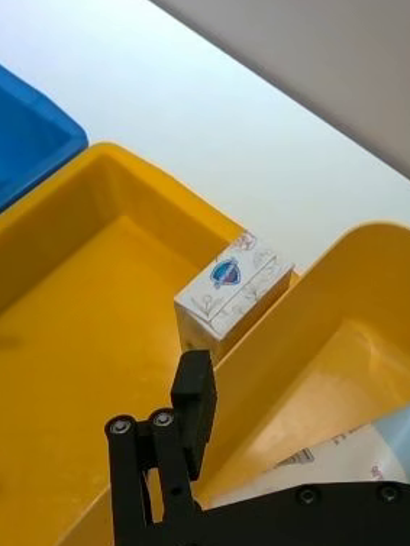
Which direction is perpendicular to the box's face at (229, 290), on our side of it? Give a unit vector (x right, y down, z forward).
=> x=-0.06, y=-0.49, z=-0.87
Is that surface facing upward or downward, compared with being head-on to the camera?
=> Upward
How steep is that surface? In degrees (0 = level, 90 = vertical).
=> 1 degree
